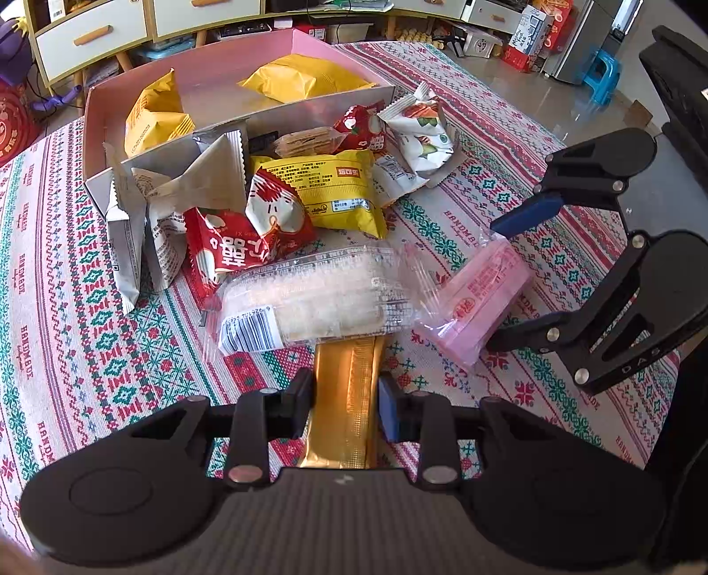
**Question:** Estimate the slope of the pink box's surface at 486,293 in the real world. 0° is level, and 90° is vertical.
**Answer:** 1 degree

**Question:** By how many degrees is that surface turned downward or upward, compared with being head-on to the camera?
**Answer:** 32 degrees up

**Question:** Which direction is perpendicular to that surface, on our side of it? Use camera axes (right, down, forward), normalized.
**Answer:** (0.13, -0.49, -0.86)

